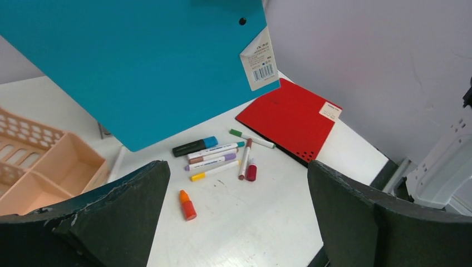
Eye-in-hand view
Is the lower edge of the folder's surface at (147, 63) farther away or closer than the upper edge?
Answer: Farther away
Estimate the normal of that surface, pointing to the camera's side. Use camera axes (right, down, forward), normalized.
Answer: (0.23, 0.70, -0.68)
